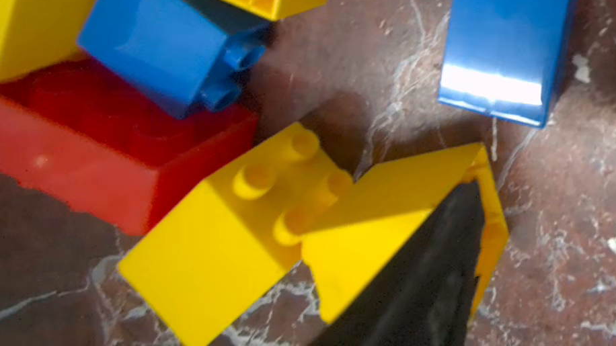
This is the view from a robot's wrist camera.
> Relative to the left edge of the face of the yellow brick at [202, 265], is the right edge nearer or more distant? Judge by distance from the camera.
Nearer
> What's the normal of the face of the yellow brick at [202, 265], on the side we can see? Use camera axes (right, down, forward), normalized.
x=-0.58, y=0.45, z=-0.68
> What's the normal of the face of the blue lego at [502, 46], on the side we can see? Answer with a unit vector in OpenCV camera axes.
x=-0.59, y=0.45, z=-0.67
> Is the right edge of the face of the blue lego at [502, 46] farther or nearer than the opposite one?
Nearer
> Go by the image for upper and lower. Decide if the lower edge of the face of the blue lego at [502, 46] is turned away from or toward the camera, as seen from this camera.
Away from the camera
